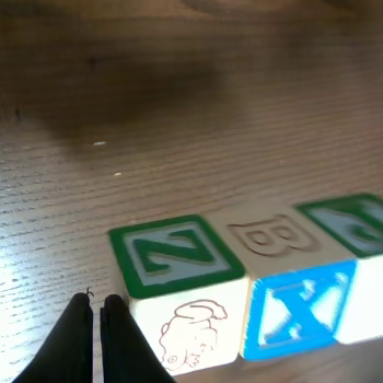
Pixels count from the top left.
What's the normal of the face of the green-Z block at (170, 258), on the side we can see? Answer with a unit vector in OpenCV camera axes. (0.11, -0.86, -0.49)
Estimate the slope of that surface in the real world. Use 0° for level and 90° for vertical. 79 degrees
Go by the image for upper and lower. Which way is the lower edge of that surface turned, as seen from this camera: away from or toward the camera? toward
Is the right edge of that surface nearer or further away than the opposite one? further away
